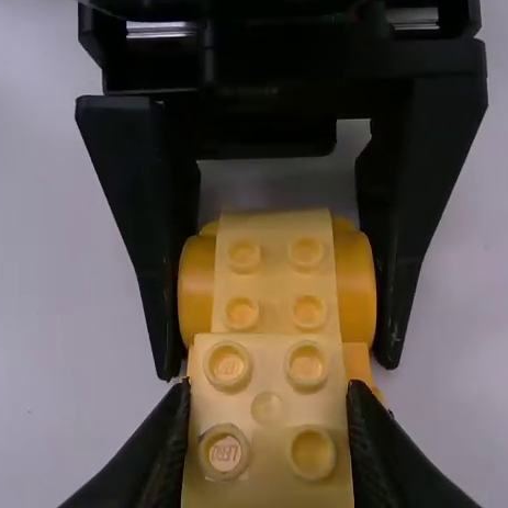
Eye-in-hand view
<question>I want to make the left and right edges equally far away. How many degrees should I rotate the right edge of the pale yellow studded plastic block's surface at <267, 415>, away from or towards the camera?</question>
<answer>turn it 2 degrees away from the camera</answer>
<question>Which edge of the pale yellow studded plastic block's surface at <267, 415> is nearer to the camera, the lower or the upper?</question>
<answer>the lower edge</answer>
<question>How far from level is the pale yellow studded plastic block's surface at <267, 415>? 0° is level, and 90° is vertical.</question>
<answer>3 degrees</answer>
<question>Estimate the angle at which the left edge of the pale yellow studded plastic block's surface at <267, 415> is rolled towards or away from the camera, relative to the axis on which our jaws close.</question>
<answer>1 degree away from the camera</answer>
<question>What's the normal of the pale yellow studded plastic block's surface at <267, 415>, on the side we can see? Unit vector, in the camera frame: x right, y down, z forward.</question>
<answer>x=-0.06, y=-0.49, z=-0.87</answer>
